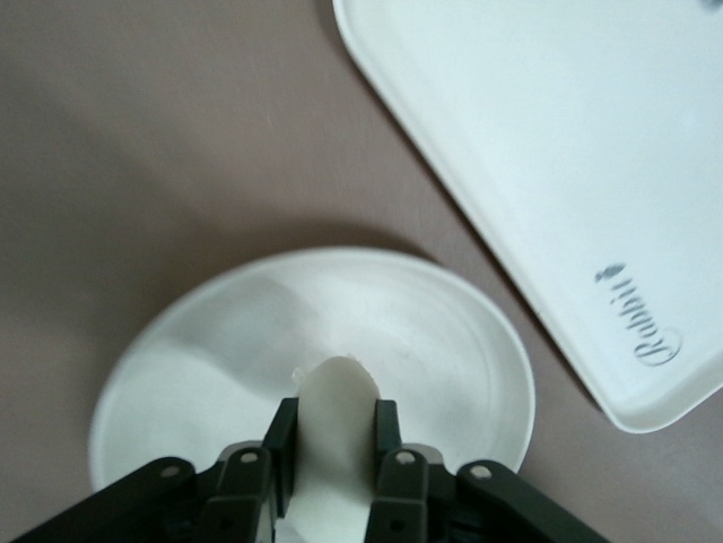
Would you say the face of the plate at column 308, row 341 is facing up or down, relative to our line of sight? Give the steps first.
Normal (right, down, forward): x=0.20, y=0.35, z=-0.91
Result: down
